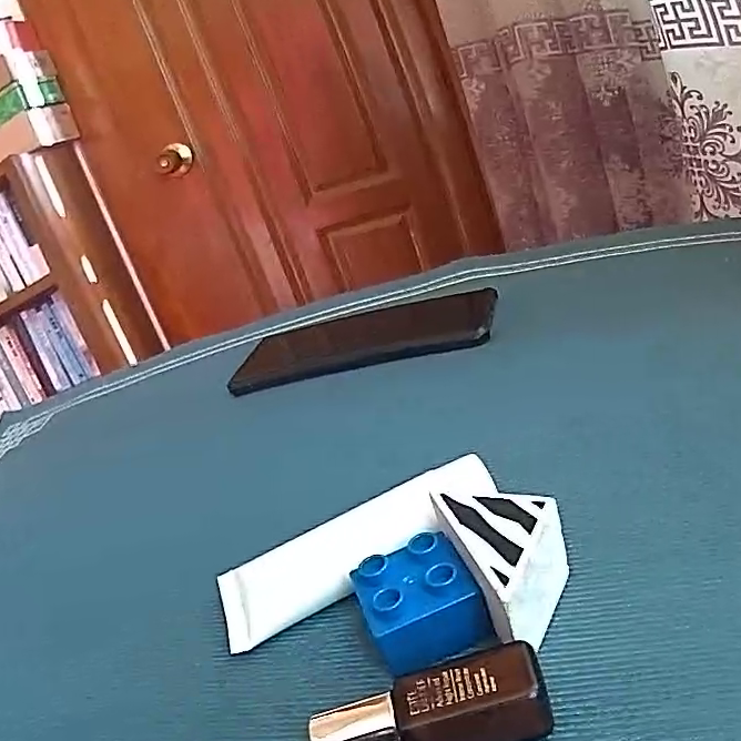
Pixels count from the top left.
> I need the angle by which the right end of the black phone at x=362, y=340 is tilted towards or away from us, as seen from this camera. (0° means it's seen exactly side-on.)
20 degrees towards.
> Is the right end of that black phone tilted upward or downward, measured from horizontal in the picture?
Up.
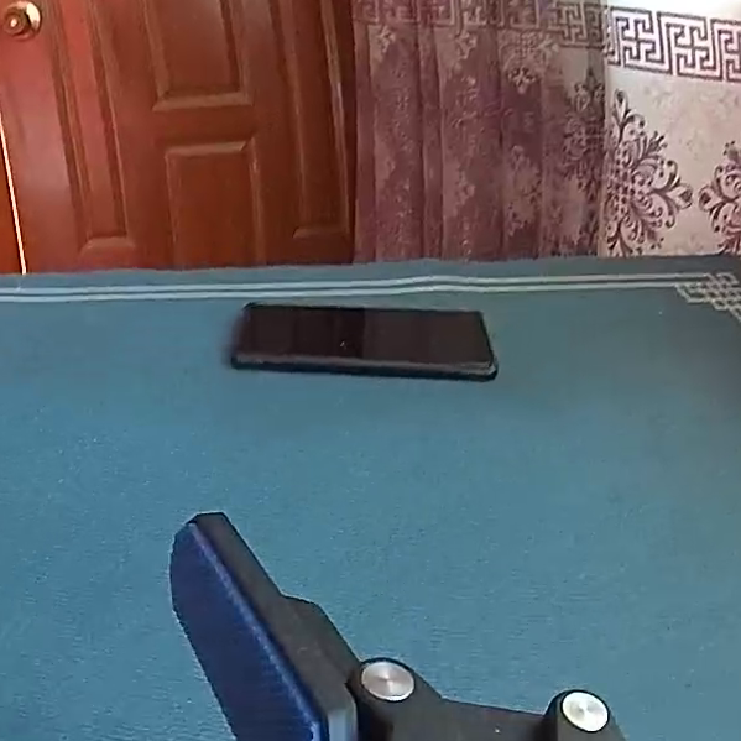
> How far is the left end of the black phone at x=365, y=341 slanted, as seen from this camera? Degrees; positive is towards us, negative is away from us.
2
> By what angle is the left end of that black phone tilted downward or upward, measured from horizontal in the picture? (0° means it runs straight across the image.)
3 degrees up.
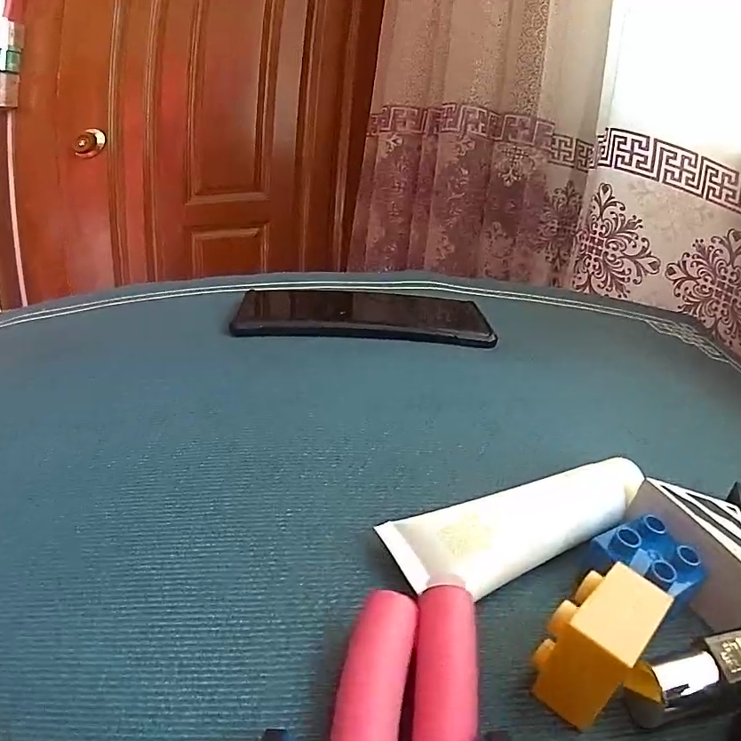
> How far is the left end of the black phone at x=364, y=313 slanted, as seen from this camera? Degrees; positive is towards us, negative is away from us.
7
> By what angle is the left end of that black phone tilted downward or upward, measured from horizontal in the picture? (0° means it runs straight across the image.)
3 degrees up.
